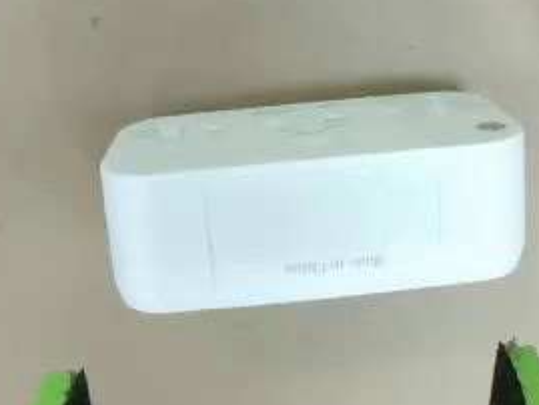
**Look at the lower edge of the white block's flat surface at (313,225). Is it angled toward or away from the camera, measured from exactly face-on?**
Away from the camera.

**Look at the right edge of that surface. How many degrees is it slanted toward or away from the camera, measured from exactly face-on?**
5° away from the camera.

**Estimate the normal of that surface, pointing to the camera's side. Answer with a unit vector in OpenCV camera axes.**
[0.03, 0.34, -0.94]

